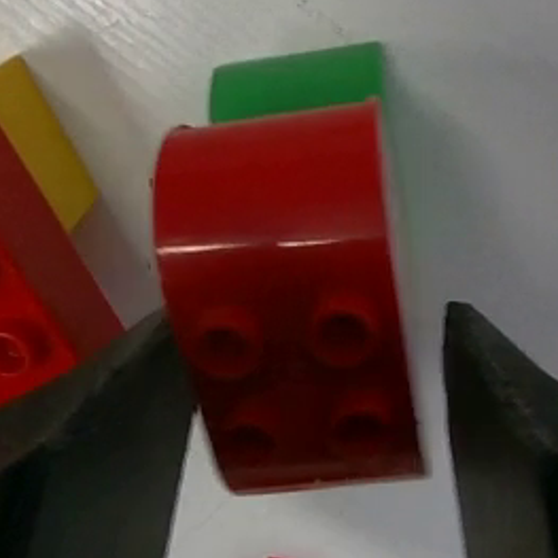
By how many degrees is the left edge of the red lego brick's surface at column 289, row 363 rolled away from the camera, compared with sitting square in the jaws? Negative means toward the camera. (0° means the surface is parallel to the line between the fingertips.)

0

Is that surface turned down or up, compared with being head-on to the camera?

Down.

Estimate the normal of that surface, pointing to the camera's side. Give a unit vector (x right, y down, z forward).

x=-0.07, y=0.53, z=-0.84

